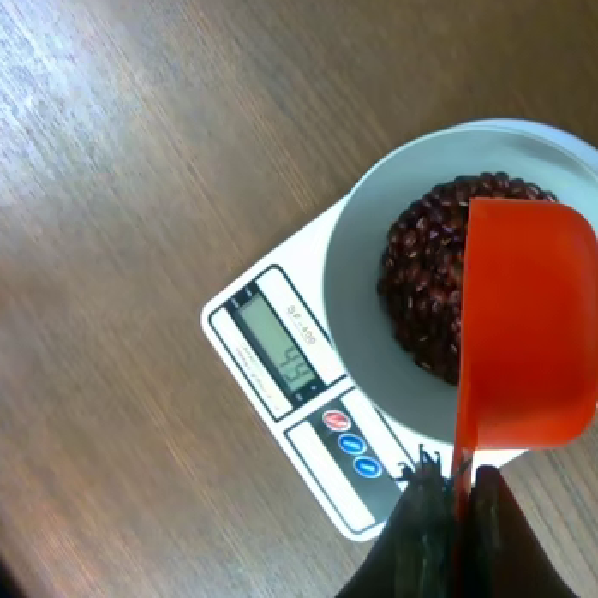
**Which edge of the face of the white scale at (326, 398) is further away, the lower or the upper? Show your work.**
Normal (right, down, forward): (-0.50, 0.17, -0.85)
Result: The lower edge

